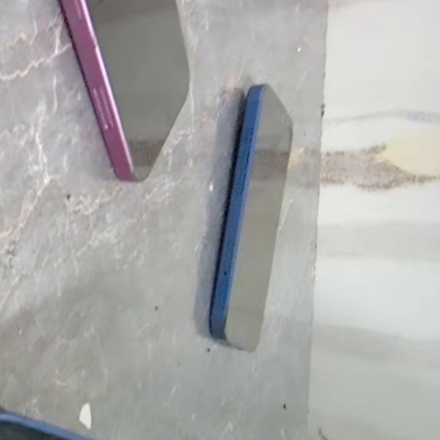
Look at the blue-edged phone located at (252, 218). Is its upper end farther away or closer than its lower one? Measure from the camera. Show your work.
Ends: upper (272, 85); lower (233, 346)
Axis, lower to upper (right, down, forward): x=0.13, y=-0.97, z=0.20
Result: farther away
